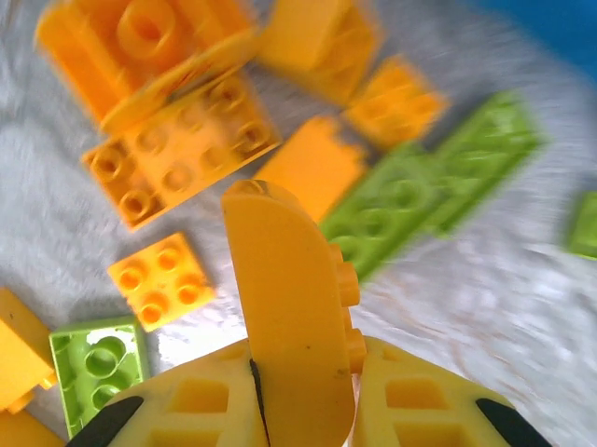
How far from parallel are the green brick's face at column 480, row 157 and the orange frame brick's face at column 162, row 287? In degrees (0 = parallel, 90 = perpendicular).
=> 4 degrees
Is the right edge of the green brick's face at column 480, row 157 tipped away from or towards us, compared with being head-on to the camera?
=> away
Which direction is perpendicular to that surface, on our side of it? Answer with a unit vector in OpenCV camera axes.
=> [0.15, 0.16, -0.98]
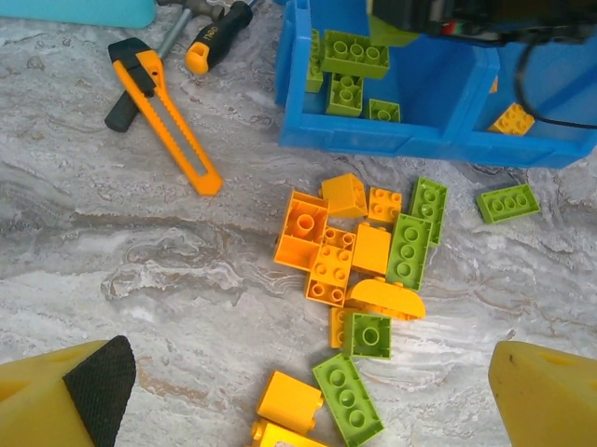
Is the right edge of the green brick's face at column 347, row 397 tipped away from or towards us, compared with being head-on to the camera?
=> away
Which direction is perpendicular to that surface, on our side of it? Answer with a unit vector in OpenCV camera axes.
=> [0.15, -0.31, -0.94]
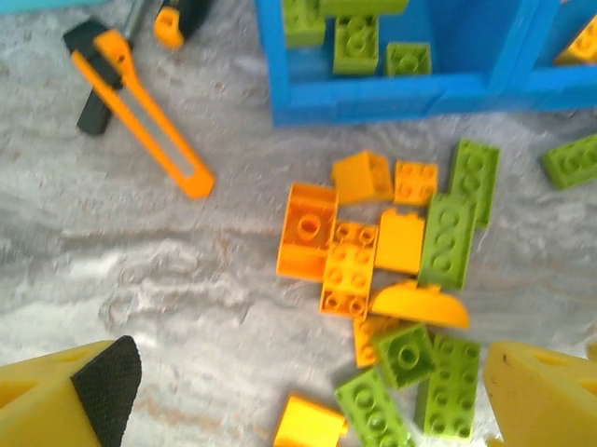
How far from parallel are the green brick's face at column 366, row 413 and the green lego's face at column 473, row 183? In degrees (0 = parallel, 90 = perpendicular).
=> 5 degrees
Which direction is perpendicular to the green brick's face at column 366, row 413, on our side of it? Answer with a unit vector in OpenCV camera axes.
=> [-0.05, -0.15, -0.99]
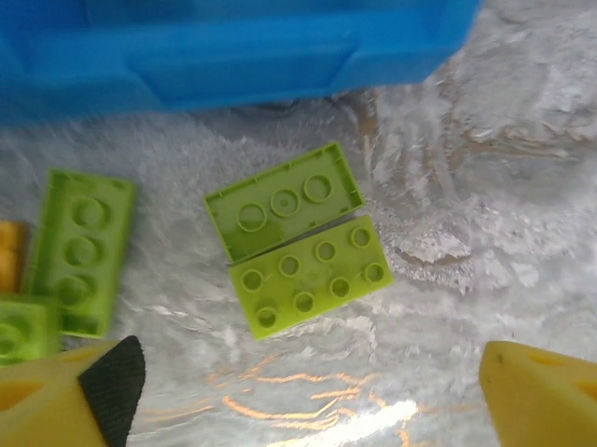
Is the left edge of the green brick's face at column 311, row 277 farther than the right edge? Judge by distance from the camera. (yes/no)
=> no
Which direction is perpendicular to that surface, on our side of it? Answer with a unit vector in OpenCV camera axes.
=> [0.13, -0.08, -0.99]
